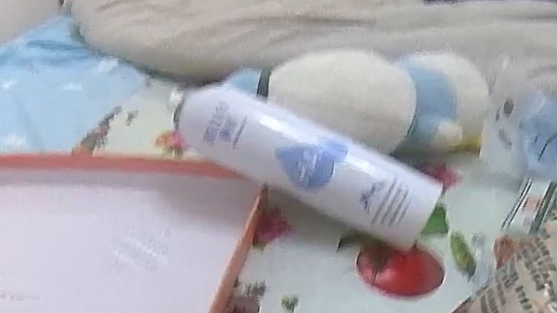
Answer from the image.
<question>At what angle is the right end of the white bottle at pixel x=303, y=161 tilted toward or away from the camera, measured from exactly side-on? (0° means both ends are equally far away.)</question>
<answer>10° toward the camera</answer>
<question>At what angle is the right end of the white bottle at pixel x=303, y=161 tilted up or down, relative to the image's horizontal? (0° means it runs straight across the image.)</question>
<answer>25° down</answer>
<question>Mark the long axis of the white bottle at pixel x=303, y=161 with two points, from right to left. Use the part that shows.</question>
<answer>x=427, y=222 and x=178, y=106</answer>
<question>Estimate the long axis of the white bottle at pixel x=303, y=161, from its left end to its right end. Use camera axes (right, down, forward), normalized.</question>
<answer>(0.88, 0.43, -0.21)</answer>
